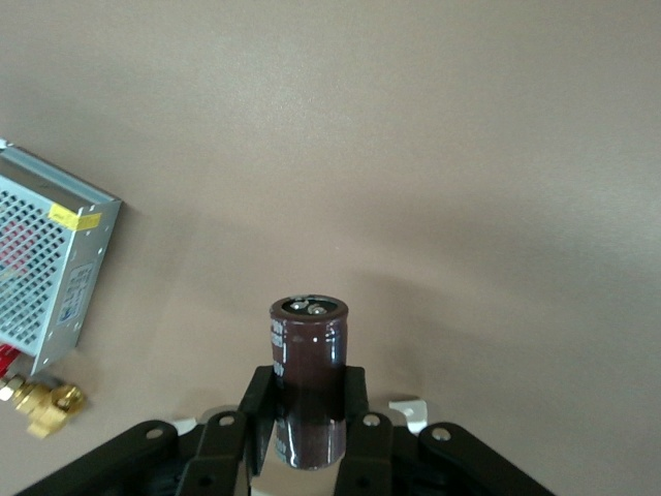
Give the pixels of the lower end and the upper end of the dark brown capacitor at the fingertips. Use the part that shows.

(314, 469) and (307, 295)

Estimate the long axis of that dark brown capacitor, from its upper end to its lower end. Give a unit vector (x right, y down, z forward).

[0.03, 0.99, 0.11]

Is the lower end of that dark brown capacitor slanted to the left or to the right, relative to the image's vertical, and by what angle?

2 degrees right

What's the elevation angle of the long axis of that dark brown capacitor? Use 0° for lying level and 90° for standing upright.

6 degrees

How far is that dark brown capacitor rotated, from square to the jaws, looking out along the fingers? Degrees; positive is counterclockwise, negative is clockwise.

1

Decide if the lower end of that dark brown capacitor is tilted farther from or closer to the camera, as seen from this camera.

farther

